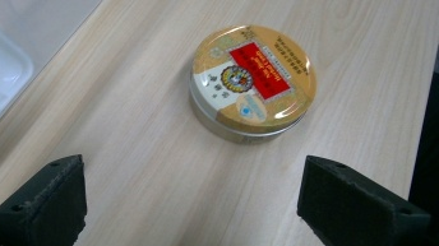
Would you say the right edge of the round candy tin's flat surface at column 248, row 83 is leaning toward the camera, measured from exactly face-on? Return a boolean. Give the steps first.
Normal (right, down, forward): (0.21, -0.47, -0.86)
Result: false
